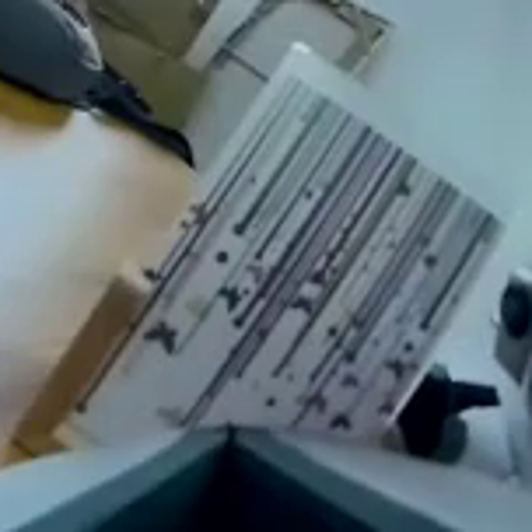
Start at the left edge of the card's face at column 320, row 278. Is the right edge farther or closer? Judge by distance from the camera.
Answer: farther
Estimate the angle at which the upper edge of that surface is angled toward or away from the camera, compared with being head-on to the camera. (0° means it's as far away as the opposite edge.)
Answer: 8° toward
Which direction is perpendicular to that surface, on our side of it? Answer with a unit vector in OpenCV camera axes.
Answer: (0.11, 0.11, -0.99)
